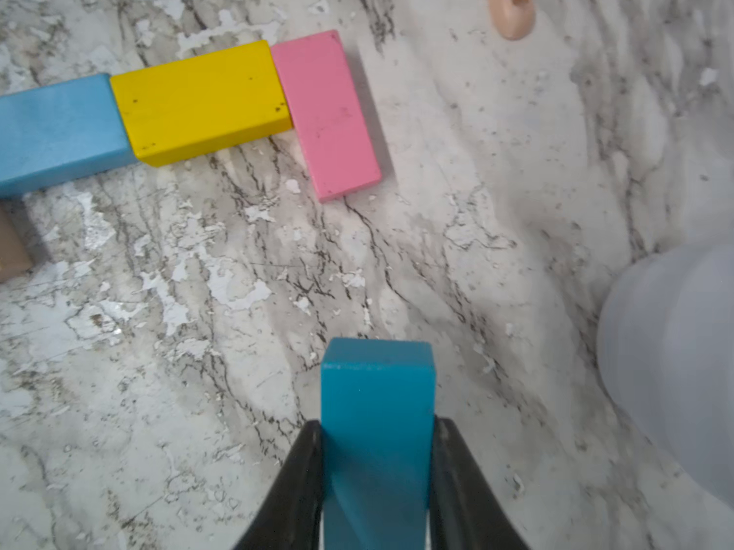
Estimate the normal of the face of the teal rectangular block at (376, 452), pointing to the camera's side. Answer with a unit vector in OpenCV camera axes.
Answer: [-0.04, 0.19, -0.98]
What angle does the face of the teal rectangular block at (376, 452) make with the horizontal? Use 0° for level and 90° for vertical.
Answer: 13°
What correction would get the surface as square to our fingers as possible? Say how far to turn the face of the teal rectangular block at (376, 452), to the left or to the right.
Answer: turn it 1° right
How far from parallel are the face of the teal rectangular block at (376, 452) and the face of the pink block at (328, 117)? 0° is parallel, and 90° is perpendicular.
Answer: 13°
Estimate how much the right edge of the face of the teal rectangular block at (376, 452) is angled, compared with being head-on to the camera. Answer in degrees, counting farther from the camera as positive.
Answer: -1
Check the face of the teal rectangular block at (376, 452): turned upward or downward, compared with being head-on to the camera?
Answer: down
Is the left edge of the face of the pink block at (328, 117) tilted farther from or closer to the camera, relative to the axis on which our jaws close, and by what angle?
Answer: 10° closer
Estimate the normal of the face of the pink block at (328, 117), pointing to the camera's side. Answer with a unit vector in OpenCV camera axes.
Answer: [0.16, 0.07, -0.98]
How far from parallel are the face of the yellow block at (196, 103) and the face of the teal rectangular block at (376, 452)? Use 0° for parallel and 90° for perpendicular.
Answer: 13°
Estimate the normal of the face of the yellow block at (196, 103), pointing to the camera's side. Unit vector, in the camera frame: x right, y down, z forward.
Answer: [0.16, 0.07, -0.99]
